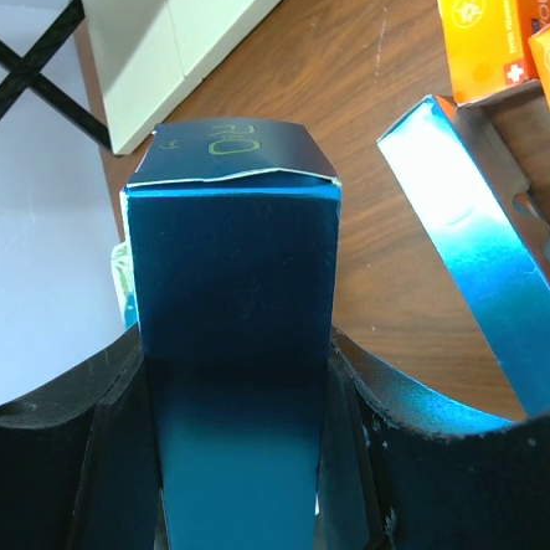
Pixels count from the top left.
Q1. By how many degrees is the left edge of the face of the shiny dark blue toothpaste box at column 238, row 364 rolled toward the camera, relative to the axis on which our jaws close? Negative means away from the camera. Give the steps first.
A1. Normal (right, down, forward): x=0.07, y=0.47, z=-0.88
Line between the fingertips: x=1.00, y=0.00, z=0.06
Result: 1

